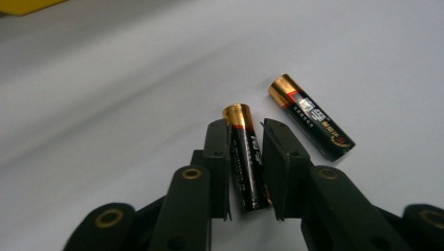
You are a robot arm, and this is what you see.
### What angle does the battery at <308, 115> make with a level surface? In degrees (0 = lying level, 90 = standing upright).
1°

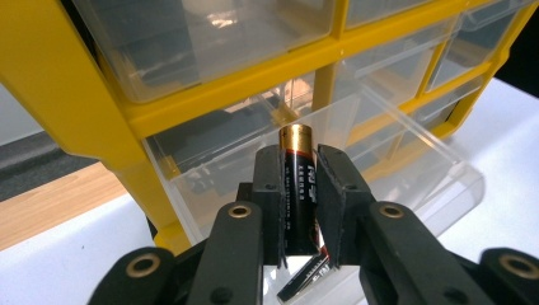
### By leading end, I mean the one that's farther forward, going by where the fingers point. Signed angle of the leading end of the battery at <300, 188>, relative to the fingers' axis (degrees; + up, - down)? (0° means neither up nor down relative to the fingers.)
52

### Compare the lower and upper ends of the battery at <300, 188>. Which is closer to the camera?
The lower end

